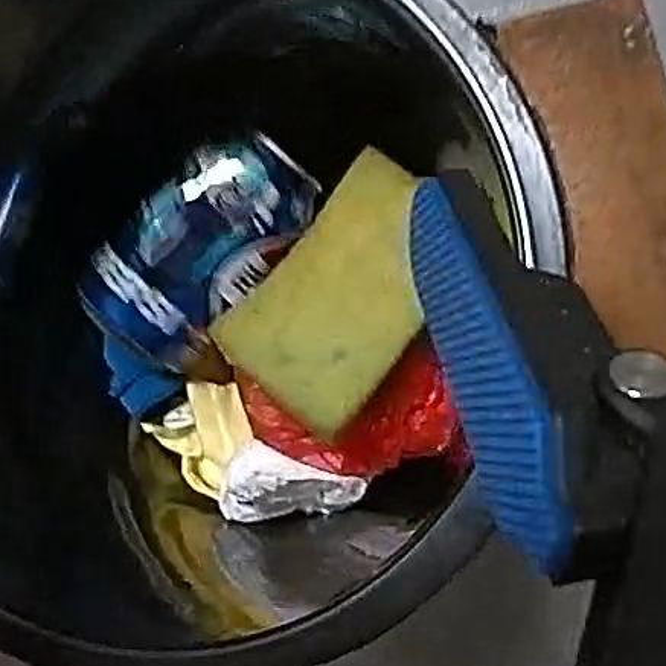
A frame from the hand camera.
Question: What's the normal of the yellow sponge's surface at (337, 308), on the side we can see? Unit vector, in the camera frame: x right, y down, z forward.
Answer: (-0.19, 0.06, -0.98)

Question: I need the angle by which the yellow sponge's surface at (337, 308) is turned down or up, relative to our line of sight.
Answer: down by 2°

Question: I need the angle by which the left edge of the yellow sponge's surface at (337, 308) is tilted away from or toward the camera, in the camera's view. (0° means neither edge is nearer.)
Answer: away from the camera by 11°

